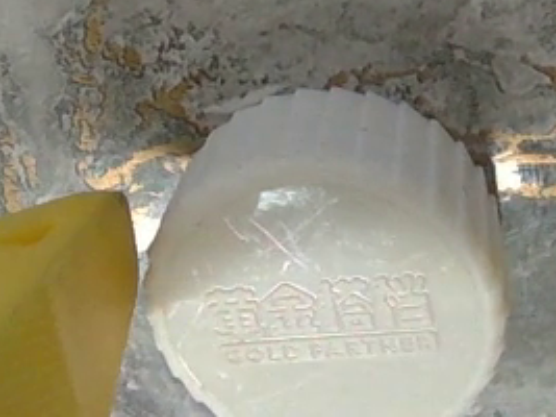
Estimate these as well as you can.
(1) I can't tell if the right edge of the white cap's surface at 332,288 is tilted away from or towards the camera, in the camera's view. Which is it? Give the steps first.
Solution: Normal (right, down, forward): (-0.16, 0.60, -0.78)
Result: towards the camera
